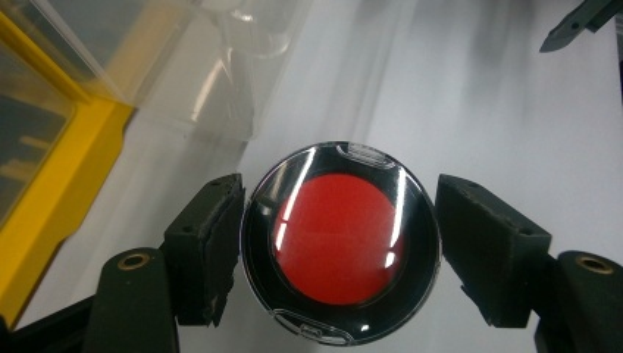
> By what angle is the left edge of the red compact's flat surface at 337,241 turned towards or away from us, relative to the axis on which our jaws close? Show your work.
Normal (right, down, forward): (0.01, -0.28, -0.96)
Line between the fingertips: (1.00, 0.00, 0.00)
Result: 1° towards us.
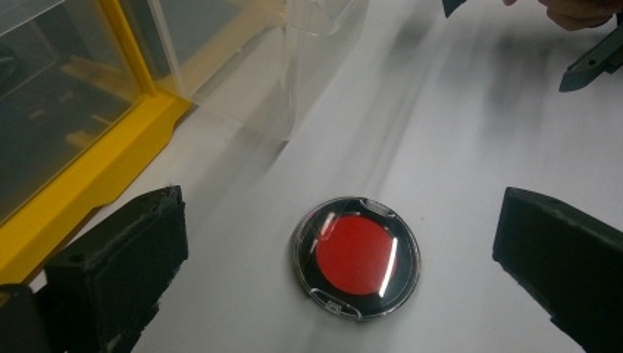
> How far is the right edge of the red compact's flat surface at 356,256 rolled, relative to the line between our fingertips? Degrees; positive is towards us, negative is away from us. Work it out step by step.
Normal (right, down, forward): (0.07, -0.53, -0.84)
Line between the fingertips: (1.00, 0.00, 0.00)
Result: -4
